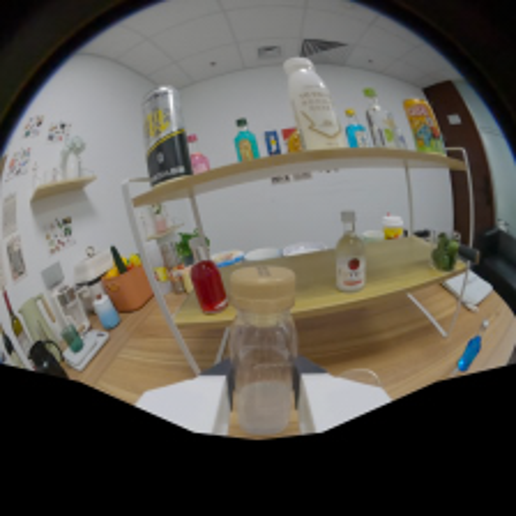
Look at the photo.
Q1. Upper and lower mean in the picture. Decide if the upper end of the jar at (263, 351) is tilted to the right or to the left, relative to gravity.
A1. right

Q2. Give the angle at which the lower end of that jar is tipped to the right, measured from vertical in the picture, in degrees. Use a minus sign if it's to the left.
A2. 0

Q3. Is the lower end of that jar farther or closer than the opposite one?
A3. farther

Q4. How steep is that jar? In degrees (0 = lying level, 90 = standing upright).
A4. 73°

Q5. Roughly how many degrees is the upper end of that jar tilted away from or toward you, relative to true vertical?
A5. 11° away

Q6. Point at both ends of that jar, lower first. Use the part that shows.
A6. (263, 434) and (262, 266)

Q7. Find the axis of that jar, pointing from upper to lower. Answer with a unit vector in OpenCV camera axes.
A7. x=0.02, y=1.00, z=0.10

